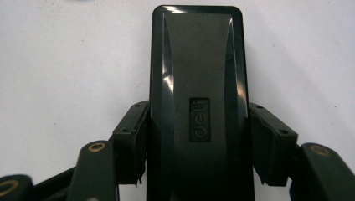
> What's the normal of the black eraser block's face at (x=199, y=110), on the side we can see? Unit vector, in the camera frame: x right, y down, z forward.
x=0.00, y=-0.17, z=-0.98
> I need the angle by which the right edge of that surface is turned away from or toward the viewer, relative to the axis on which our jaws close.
0°.
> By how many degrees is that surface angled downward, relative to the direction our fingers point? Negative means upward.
-28
